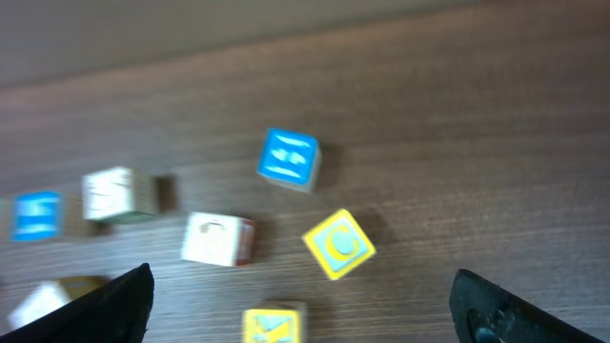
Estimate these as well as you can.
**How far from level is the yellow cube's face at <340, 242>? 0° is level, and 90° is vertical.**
4 degrees

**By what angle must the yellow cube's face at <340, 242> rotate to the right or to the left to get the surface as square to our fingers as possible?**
Turn it right by 14 degrees

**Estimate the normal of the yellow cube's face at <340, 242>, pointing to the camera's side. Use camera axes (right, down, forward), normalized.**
(-0.18, -0.22, -0.96)

